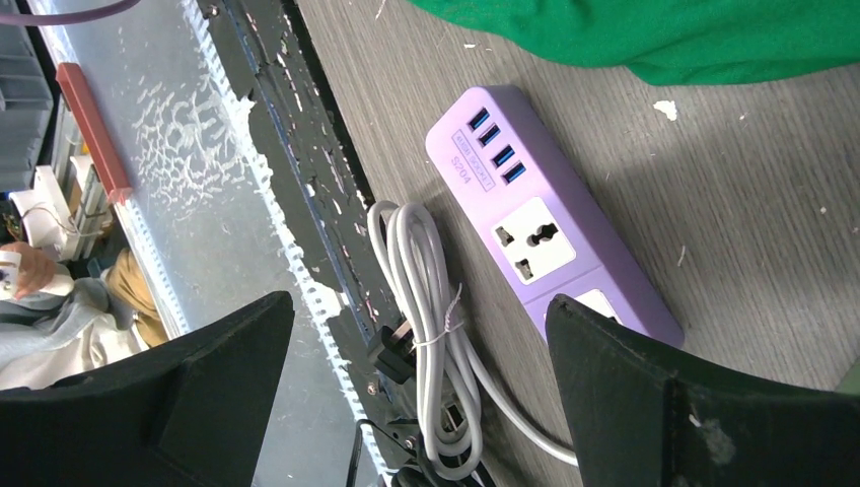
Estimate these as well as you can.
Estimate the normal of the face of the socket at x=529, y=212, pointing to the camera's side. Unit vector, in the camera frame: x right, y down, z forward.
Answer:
x=-0.63, y=0.26, z=-0.73
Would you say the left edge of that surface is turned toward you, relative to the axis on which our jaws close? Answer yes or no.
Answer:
No
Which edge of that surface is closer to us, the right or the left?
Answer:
Right
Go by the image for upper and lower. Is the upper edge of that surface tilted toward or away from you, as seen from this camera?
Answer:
Toward
